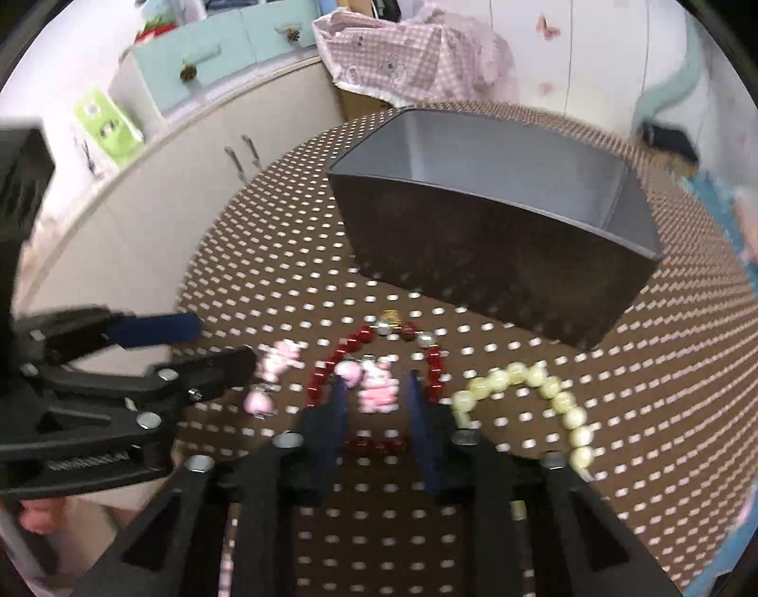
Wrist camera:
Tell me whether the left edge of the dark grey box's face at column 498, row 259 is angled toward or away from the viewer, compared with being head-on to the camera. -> away
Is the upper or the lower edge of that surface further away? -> lower
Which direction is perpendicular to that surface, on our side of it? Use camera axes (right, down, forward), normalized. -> [-0.47, 0.75, -0.47]
